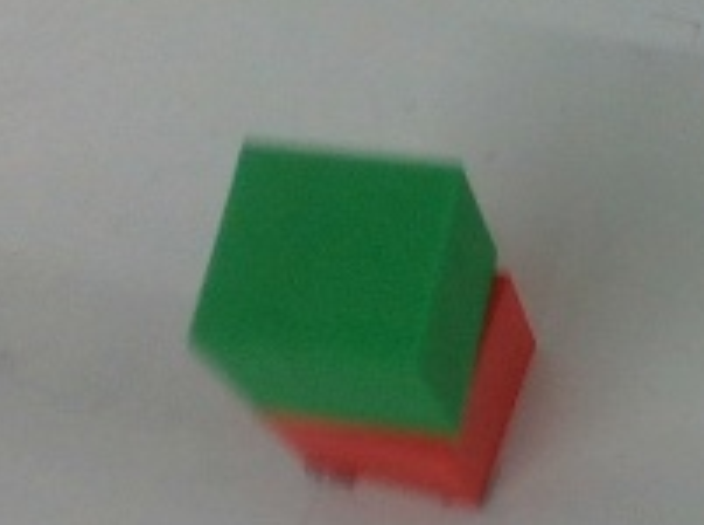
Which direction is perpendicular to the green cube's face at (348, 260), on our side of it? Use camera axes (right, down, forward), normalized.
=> x=-0.23, y=-0.33, z=-0.92
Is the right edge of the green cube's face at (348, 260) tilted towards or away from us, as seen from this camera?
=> Towards
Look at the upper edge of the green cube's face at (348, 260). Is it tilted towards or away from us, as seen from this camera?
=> Away
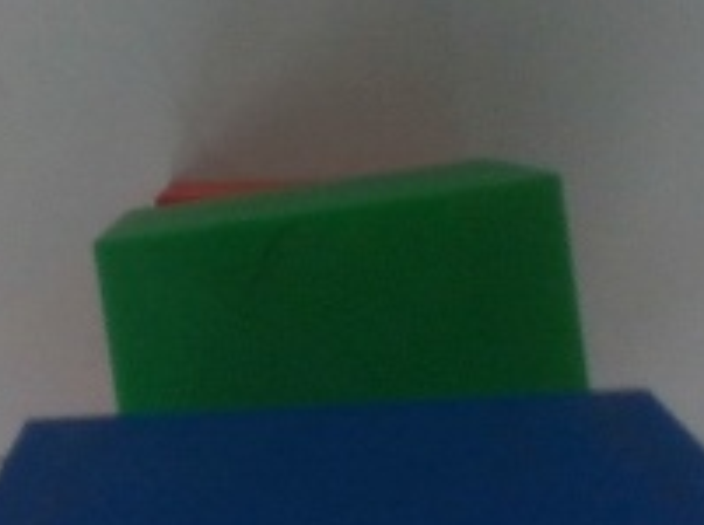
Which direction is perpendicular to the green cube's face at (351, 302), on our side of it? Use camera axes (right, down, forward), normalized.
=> x=0.09, y=0.07, z=-0.99
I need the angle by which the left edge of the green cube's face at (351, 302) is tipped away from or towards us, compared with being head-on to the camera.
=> Towards by 5 degrees
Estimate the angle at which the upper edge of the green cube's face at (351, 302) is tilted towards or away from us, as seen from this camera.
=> Towards by 6 degrees
